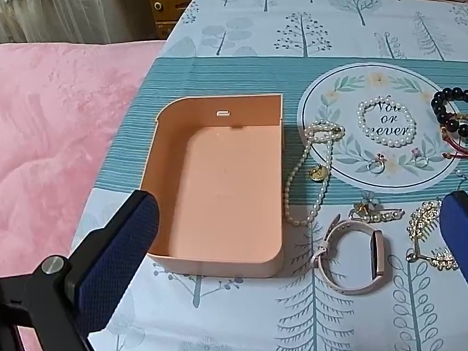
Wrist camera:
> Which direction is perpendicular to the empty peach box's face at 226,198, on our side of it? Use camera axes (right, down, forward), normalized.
[-0.15, -0.54, -0.83]
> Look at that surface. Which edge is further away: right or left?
The left edge.
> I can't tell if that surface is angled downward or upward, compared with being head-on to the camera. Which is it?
Upward.
